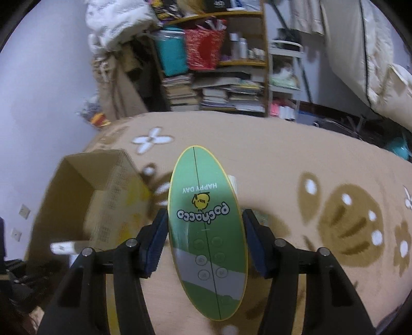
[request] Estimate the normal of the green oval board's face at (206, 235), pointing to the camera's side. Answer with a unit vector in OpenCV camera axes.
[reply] (-0.06, -0.41, -0.91)
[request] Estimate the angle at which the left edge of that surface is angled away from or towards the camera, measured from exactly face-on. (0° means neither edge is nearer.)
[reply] 3° away
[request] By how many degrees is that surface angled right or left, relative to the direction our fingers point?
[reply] 5° left
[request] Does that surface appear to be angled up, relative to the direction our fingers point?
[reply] yes
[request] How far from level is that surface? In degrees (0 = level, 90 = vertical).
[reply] 16°
